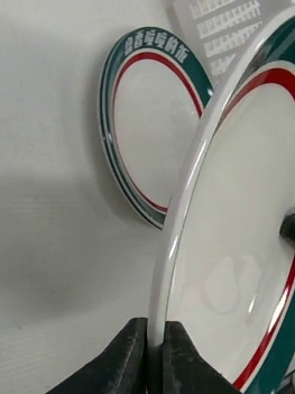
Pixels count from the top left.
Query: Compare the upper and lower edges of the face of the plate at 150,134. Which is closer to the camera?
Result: the lower edge
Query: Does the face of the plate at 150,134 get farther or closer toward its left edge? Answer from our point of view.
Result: closer
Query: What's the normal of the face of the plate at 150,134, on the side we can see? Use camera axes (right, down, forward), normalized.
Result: x=0.77, y=-0.11, z=-0.62
